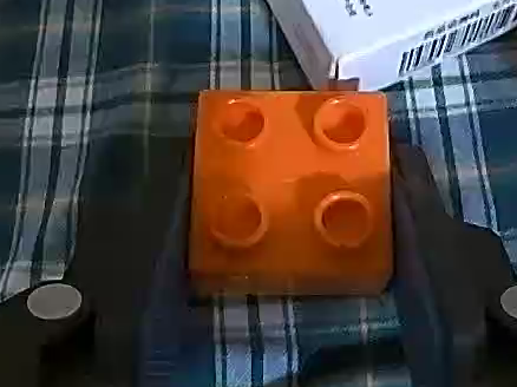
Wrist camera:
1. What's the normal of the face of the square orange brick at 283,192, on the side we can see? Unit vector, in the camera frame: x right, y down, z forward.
(-0.06, -0.14, -0.99)
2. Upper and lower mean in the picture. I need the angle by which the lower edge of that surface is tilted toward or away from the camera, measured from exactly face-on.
Toward the camera by 8°
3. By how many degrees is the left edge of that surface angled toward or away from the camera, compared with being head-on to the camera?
Away from the camera by 2°
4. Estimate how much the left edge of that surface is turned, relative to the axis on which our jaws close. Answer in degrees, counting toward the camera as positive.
-2
